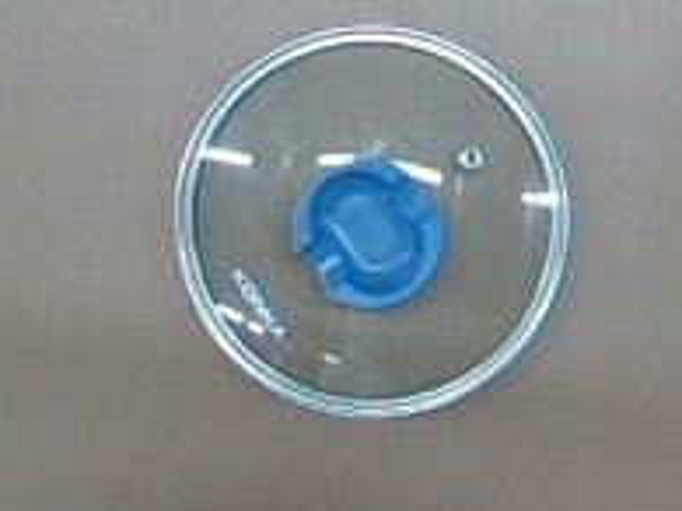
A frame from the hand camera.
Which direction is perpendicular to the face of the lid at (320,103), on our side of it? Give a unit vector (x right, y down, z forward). (-0.06, 0.13, -0.99)
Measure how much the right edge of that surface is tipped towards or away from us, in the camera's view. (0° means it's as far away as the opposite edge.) 4 degrees towards us.
